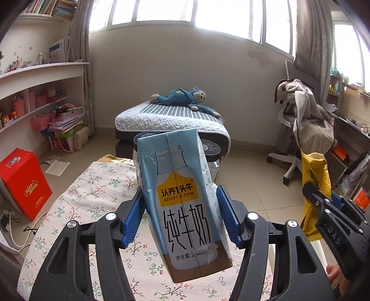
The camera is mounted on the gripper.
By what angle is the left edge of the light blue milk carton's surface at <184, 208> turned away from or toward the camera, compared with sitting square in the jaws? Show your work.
Normal (right, down, forward): [0.06, -0.36, -0.93]
Line between the fingertips: [1.00, 0.01, 0.03]
Result: Toward by 2°.
